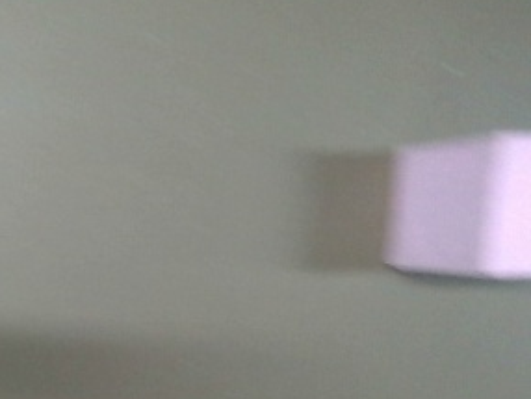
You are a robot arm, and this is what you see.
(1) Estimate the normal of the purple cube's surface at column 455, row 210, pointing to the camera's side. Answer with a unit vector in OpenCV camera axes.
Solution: [-0.90, 0.00, -0.44]
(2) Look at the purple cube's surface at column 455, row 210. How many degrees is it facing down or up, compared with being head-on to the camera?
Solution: Up by 1°.
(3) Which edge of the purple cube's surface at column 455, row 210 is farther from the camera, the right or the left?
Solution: Left.
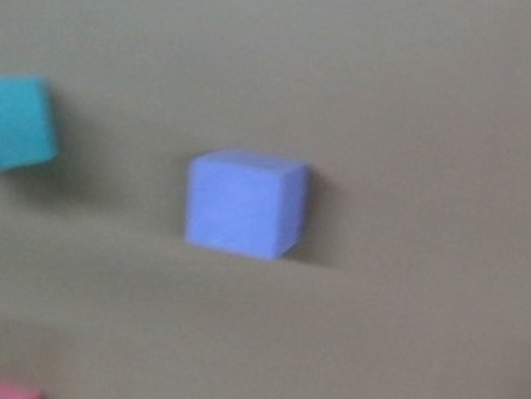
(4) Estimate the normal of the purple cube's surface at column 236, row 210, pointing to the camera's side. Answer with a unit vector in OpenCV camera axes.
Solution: [-0.35, 0.14, -0.93]
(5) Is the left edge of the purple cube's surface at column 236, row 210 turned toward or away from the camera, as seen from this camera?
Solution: Away.
